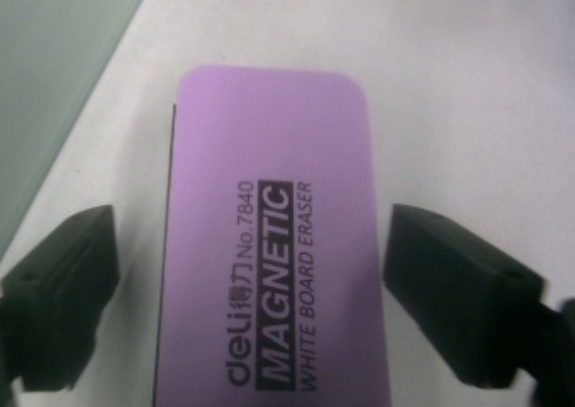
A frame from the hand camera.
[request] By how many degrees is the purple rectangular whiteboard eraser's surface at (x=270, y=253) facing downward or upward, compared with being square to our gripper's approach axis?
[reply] 33 degrees up
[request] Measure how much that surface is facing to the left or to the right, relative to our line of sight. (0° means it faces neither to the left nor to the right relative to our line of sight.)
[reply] 13 degrees right
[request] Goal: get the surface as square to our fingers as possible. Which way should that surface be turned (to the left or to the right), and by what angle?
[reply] turn it 6 degrees left
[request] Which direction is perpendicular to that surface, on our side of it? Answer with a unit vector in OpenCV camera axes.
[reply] x=0.27, y=-0.26, z=-0.93
